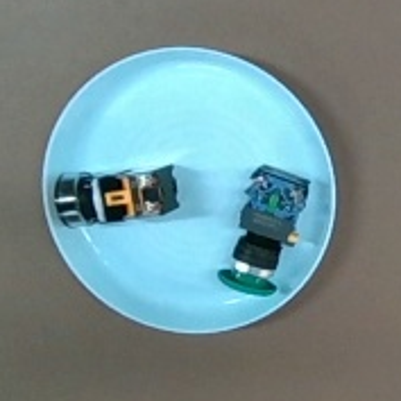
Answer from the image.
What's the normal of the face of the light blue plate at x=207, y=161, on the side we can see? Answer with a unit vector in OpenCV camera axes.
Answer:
(-0.26, 0.17, -0.95)
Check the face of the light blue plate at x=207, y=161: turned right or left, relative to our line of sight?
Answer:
Left.
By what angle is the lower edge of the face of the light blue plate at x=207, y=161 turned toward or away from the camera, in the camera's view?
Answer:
Away from the camera by 8°.
